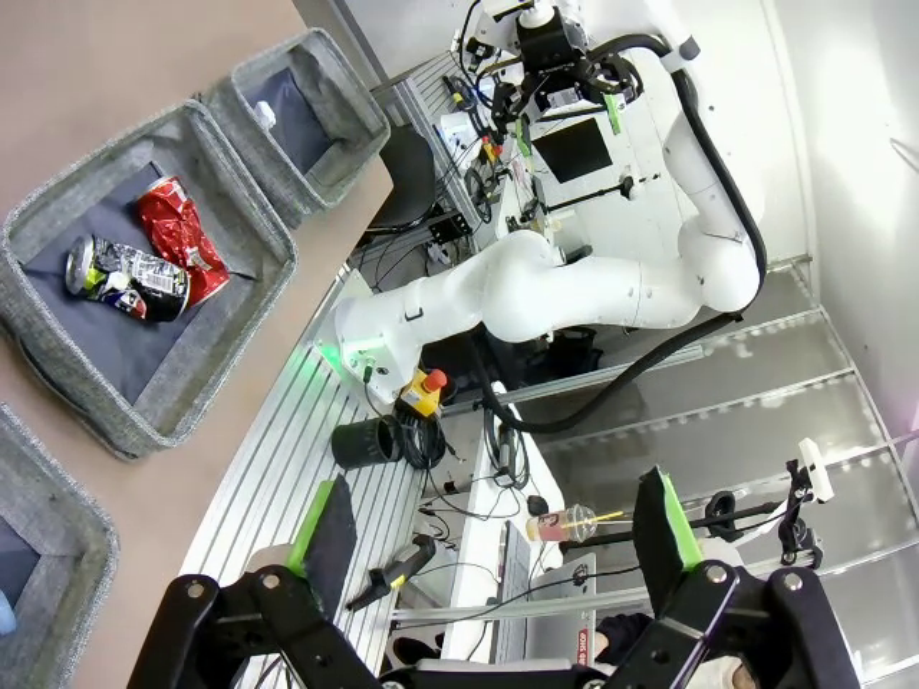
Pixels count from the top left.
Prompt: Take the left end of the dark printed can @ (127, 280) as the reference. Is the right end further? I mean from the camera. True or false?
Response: true

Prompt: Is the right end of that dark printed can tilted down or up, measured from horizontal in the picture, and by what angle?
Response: 22 degrees down

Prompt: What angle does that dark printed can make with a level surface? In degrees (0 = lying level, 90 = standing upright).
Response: 8 degrees

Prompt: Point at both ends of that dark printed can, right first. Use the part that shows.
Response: (187, 304) and (68, 256)

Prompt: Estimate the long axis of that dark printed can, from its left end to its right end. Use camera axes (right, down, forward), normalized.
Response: x=0.56, y=0.29, z=0.78

